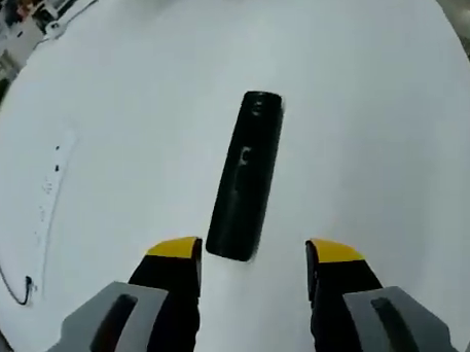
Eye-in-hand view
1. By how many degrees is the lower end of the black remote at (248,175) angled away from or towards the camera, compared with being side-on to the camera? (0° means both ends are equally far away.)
12° towards.
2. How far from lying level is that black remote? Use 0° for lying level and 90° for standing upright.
1°.
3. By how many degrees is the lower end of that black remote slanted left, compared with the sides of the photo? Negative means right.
13
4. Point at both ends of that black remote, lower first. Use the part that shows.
(228,258) and (267,91)
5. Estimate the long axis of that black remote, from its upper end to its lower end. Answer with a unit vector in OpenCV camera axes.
x=-0.24, y=0.96, z=-0.17
